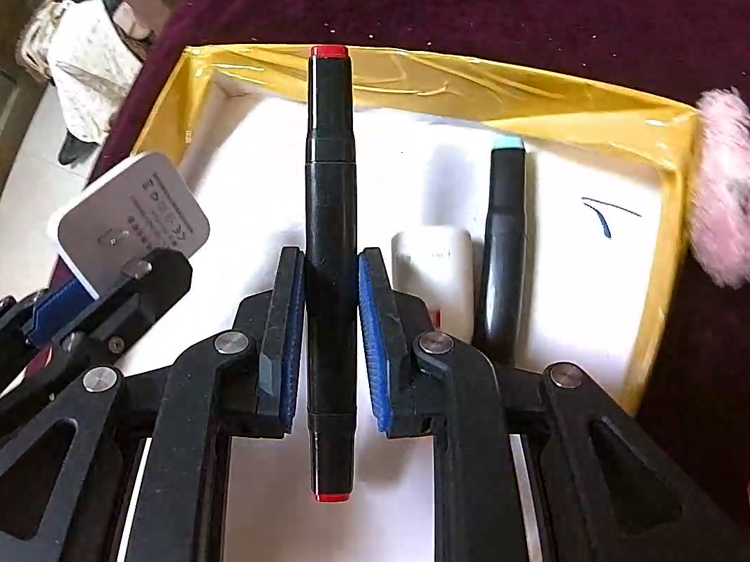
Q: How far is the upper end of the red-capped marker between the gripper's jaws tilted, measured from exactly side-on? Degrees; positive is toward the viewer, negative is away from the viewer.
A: 6
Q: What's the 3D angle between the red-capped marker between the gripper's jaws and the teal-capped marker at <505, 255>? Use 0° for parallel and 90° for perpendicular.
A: 12°
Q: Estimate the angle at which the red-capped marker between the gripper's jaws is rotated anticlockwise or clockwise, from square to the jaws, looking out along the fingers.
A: Anticlockwise by 1°
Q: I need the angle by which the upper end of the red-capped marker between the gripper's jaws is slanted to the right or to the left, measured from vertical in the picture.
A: 0°
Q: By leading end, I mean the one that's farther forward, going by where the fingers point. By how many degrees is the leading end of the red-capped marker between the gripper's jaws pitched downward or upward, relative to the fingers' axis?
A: Up by 62°
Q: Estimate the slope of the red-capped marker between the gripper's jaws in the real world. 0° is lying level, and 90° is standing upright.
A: 13°
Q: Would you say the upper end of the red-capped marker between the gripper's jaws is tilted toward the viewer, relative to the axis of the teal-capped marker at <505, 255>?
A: Yes
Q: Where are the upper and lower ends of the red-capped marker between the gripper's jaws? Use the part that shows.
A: <328, 46> and <332, 501>
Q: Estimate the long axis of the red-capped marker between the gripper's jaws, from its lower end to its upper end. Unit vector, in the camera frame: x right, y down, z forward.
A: (-0.02, -1.00, -0.08)
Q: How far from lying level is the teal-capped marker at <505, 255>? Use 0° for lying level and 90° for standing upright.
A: 1°
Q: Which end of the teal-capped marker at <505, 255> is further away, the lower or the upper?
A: Upper
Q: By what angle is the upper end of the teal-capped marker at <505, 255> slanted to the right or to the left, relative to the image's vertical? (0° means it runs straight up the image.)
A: Right by 3°
